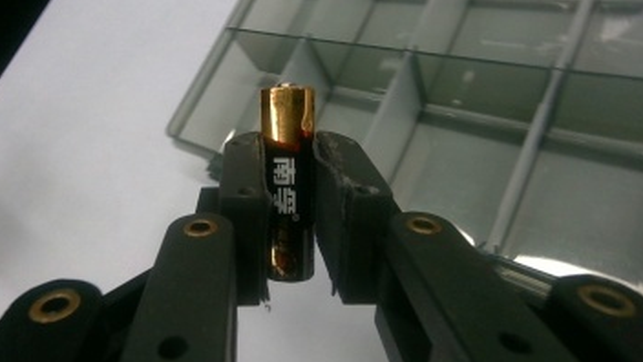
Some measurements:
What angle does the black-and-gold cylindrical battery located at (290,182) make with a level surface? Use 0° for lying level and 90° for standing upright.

36°

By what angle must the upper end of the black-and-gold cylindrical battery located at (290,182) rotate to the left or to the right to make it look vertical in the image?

Turn it right by 2°

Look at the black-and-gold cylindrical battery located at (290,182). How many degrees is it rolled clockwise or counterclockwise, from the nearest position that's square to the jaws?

CCW by 3°

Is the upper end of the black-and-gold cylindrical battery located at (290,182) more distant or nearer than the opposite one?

Nearer

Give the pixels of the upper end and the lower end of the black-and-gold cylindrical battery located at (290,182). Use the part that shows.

(287,84) and (293,280)

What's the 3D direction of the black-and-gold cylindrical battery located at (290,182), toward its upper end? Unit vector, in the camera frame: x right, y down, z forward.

[-0.01, -0.96, -0.27]

